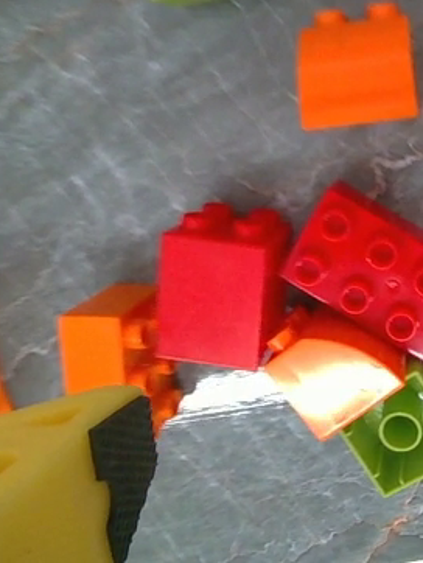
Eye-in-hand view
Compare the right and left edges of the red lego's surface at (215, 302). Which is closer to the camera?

Right

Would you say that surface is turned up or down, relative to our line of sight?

Down

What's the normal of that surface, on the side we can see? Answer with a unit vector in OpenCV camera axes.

x=-0.33, y=0.30, z=-0.90

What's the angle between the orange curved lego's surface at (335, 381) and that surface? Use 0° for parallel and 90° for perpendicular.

3°

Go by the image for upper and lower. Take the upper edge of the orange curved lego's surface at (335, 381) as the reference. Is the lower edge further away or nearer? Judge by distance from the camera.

Further away

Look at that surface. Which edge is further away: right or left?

Left

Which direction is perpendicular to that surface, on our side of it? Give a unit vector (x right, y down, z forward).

x=-0.36, y=0.26, z=-0.89

